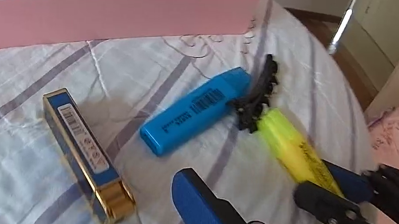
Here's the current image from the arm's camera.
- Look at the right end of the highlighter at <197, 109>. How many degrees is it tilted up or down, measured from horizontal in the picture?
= 37 degrees up
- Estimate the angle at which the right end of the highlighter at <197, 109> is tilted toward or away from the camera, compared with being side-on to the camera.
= 39 degrees away
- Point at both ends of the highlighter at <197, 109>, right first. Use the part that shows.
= <246, 70> and <146, 146>
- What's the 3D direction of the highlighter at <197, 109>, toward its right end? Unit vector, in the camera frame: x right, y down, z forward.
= x=0.65, y=-0.46, z=0.60
